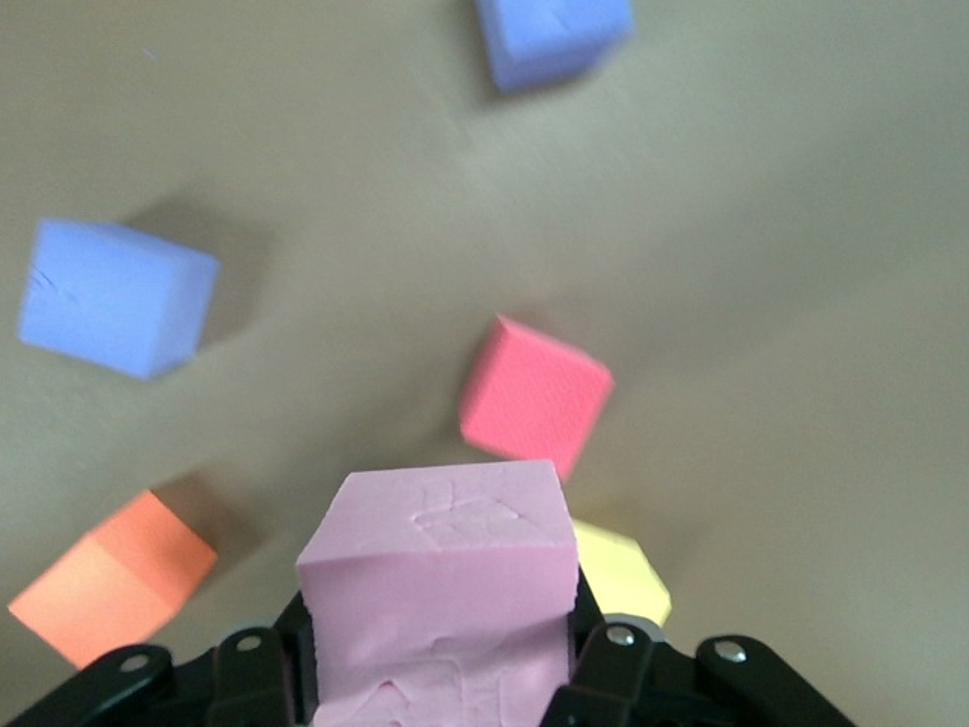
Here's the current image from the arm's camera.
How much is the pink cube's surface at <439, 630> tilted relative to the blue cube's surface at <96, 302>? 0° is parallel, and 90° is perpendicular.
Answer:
8 degrees
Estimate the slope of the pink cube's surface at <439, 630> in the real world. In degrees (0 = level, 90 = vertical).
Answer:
10 degrees
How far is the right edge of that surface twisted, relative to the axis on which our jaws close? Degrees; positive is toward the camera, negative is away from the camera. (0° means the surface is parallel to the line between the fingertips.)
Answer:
0
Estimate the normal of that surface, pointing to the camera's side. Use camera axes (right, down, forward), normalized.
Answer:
(0.01, 0.05, -1.00)
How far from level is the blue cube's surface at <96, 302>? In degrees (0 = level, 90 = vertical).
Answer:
1 degree
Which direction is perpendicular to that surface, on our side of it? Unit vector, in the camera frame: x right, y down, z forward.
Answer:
(0.05, 0.18, -0.98)
